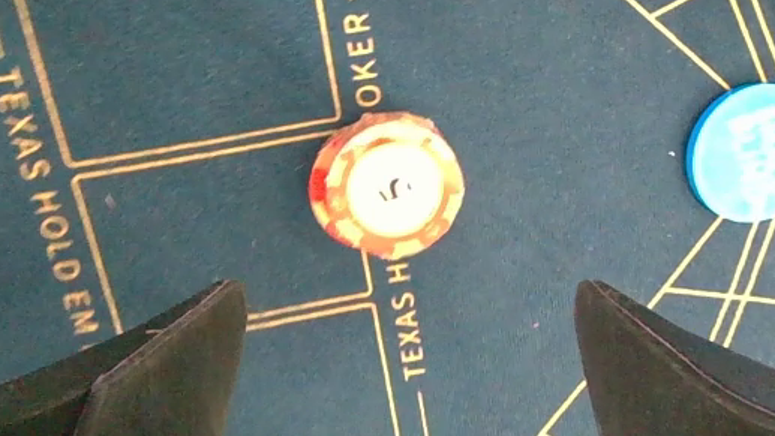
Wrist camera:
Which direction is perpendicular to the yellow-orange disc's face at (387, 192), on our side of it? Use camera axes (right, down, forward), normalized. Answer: (0.06, 0.27, -0.96)
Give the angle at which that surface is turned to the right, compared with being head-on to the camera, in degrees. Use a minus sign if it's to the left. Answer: 3
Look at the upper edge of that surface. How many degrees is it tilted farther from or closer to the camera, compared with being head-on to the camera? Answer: closer by 13 degrees
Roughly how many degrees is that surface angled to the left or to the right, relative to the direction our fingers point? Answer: right by 8 degrees
